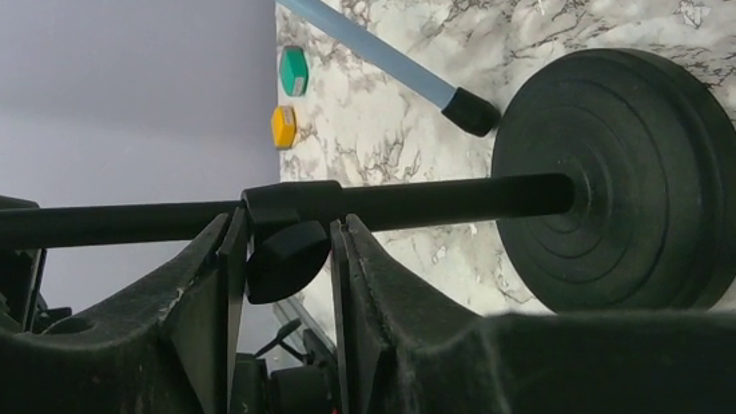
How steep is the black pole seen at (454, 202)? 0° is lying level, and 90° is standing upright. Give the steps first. Ends: left (344, 212); right (574, 192)
Axis, right to left (right, down, forward): x=-0.89, y=0.08, z=-0.44
Up: x=-0.92, y=0.08, z=-0.38
Result: 86 degrees
